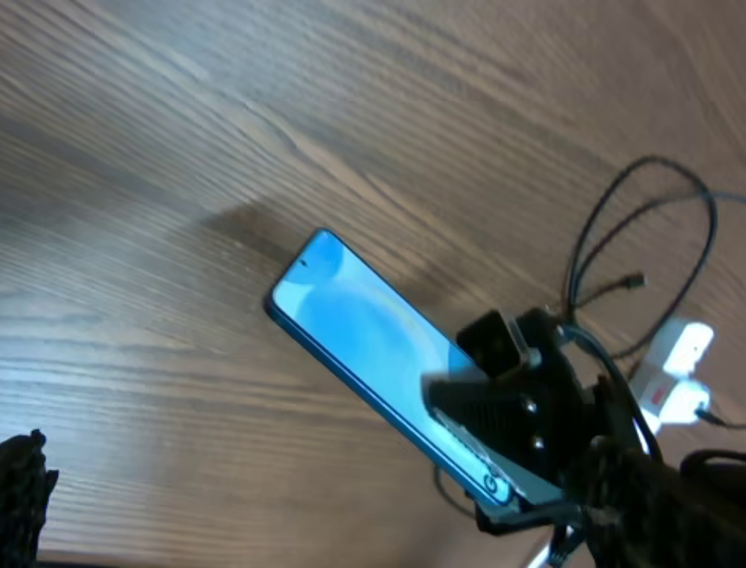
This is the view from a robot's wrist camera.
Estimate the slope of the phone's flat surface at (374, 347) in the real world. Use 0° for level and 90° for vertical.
54 degrees

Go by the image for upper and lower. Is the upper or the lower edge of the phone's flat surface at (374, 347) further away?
upper

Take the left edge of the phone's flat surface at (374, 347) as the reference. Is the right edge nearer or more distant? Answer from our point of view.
more distant

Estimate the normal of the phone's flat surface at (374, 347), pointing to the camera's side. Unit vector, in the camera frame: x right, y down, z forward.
[0.61, -0.50, -0.62]

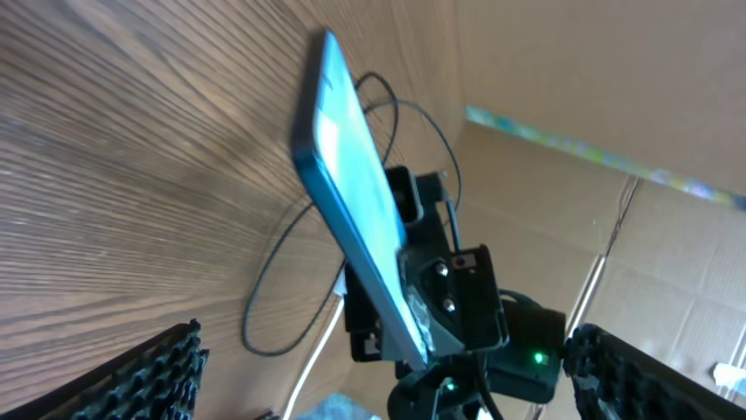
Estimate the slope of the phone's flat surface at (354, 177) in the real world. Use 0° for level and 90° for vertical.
34 degrees

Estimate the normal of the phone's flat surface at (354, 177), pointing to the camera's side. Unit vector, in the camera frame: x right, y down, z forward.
[0.96, -0.19, -0.21]

